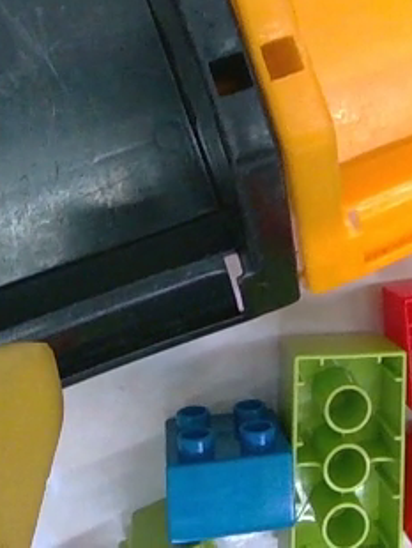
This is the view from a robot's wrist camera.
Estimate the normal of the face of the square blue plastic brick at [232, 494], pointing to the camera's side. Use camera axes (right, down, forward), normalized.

[0.03, 0.13, -0.99]

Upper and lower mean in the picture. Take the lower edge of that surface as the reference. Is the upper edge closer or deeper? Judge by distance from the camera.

Closer.

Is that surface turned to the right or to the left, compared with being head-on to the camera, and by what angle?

5° right.

